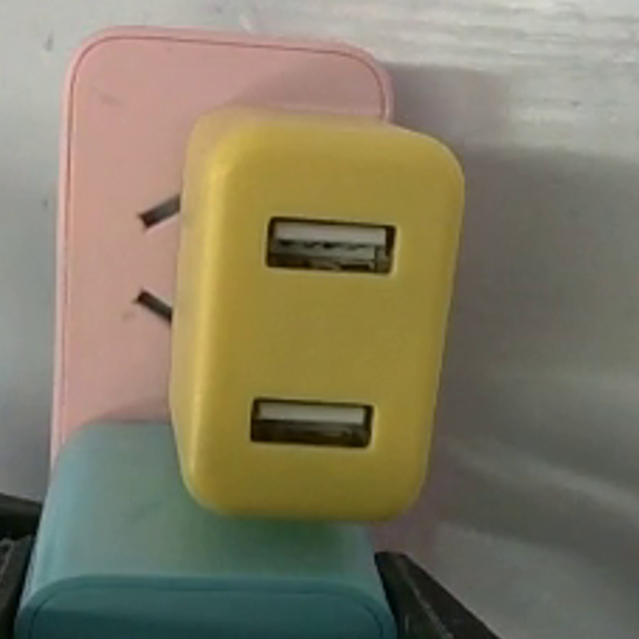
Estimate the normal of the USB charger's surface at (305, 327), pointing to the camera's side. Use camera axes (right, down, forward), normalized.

x=0.08, y=0.22, z=-0.97

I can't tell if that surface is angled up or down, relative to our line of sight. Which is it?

down

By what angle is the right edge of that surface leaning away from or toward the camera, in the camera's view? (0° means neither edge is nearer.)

4° away from the camera

